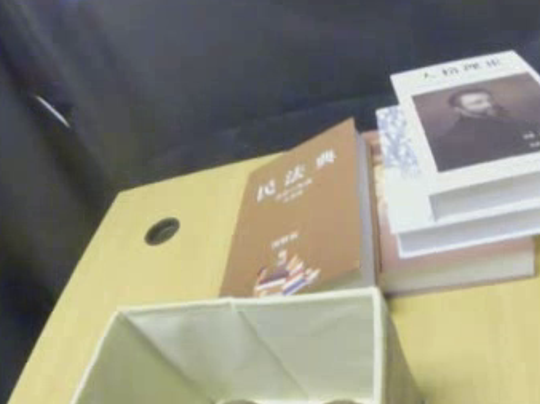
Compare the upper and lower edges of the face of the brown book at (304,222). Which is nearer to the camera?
Lower
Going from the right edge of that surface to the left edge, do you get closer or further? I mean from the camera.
Further
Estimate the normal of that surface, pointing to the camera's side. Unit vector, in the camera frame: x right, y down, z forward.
(-0.61, -0.65, -0.45)
